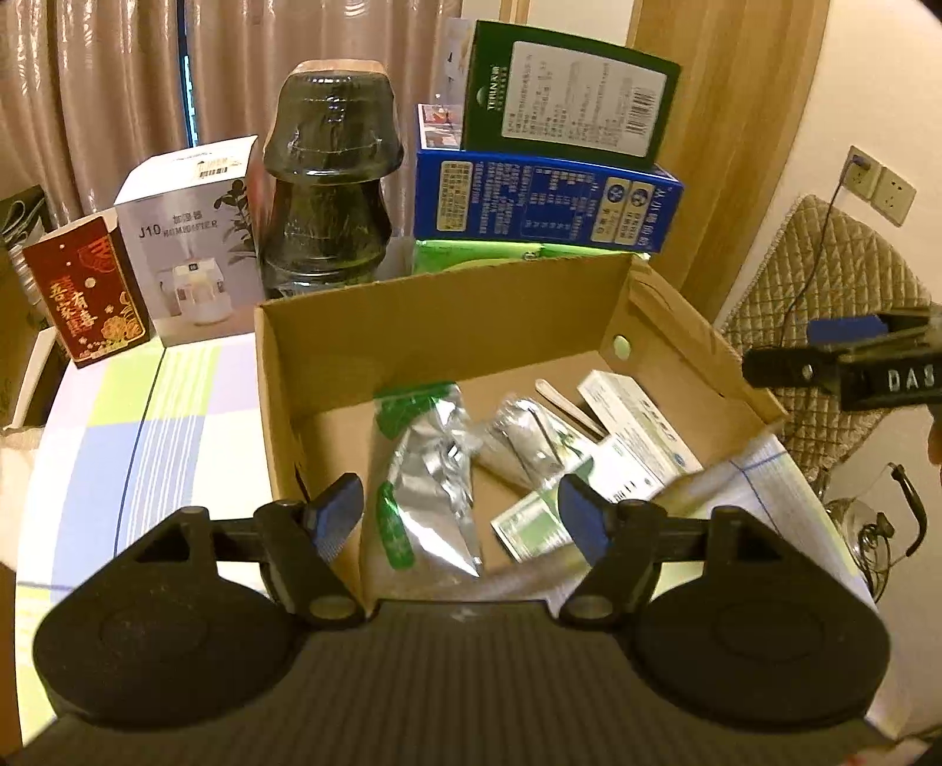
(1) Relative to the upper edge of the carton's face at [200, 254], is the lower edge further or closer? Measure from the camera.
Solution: further
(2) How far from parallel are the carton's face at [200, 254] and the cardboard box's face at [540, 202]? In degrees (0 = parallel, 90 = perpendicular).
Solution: 16 degrees
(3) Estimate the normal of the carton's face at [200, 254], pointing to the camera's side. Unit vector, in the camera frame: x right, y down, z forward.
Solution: x=0.38, y=0.74, z=-0.56
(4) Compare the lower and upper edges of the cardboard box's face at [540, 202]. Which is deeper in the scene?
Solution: the lower edge
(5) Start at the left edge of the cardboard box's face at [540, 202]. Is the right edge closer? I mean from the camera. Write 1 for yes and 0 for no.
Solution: 0
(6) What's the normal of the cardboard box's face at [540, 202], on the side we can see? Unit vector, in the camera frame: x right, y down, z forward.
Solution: x=0.12, y=0.76, z=-0.64
